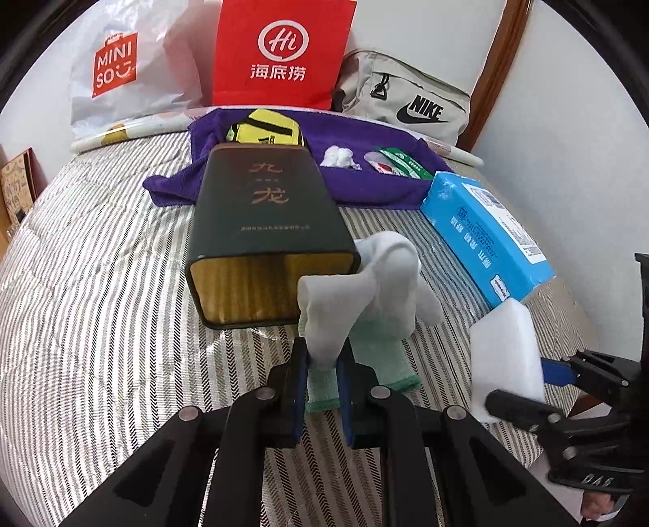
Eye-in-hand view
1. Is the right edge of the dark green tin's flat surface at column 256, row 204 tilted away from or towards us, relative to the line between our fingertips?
Away
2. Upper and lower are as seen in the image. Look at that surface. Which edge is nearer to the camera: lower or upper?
Lower
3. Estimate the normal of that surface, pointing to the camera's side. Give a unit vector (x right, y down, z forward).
(0.21, -0.65, -0.73)
